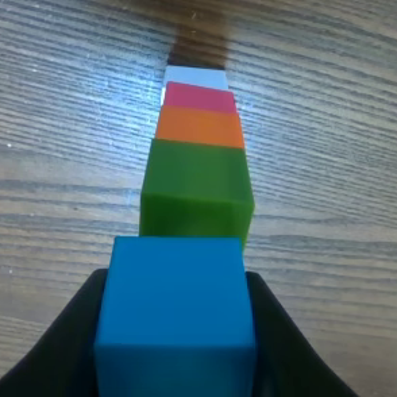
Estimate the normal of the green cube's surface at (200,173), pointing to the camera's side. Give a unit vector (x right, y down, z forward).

[0.12, -0.80, -0.58]

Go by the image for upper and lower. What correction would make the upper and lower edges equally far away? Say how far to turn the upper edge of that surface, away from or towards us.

turn it 57° towards us

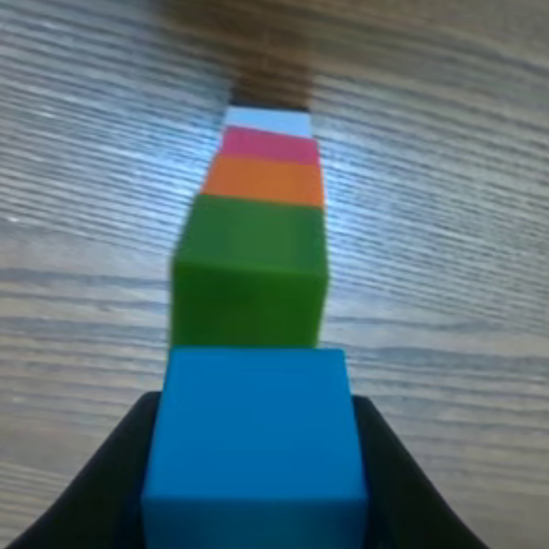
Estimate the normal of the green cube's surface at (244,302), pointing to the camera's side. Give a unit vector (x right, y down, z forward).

[-0.01, 0.46, -0.89]

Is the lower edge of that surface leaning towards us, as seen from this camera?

no

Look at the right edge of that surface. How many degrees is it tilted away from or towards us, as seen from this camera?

3° towards us

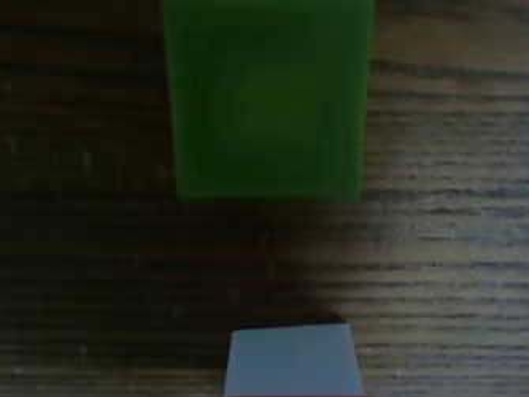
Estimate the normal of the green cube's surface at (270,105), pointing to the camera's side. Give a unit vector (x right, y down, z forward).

[0.01, 0.27, -0.96]

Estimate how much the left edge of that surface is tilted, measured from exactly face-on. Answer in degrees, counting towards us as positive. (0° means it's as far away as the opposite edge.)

1

